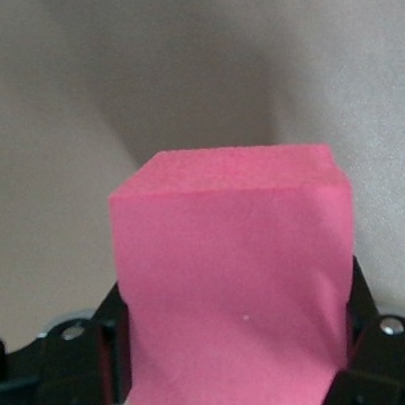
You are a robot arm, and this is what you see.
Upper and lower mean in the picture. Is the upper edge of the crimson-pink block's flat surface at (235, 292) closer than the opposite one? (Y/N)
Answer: Y
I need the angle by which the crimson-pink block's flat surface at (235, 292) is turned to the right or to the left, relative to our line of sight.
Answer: left by 6 deg
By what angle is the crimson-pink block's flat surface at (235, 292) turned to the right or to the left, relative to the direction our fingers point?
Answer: left by 1 deg
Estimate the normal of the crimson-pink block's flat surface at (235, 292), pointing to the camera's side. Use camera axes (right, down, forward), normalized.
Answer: x=-0.16, y=0.30, z=-0.94
